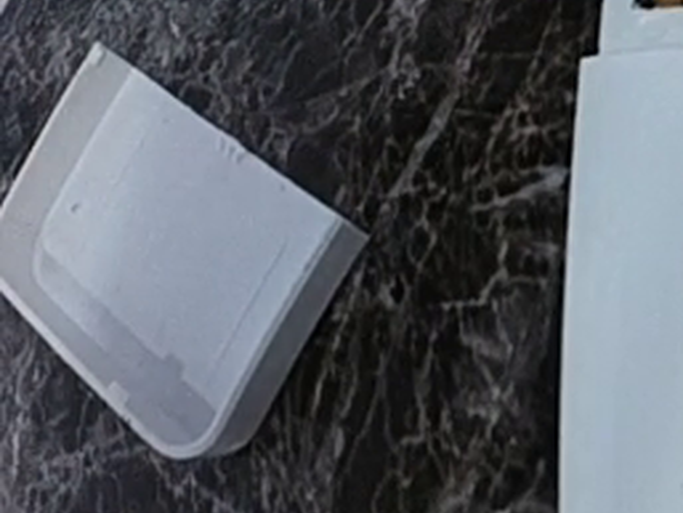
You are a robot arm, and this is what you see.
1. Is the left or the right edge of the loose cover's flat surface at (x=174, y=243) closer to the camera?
The right edge.
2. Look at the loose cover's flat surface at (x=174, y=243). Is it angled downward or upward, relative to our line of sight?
Upward.
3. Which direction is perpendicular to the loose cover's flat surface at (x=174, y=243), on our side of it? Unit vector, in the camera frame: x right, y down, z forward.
[-0.45, -0.23, -0.86]
